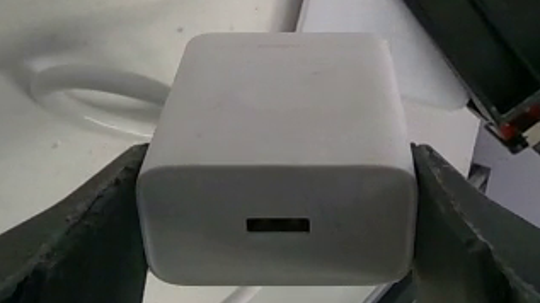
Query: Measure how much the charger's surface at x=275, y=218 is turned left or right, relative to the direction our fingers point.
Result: 1° left
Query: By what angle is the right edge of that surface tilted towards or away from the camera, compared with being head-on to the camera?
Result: 4° towards
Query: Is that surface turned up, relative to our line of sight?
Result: no
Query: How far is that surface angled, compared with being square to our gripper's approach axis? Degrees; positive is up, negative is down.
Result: 24
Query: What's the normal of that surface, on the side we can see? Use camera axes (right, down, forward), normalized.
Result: [-0.06, 0.55, -0.84]
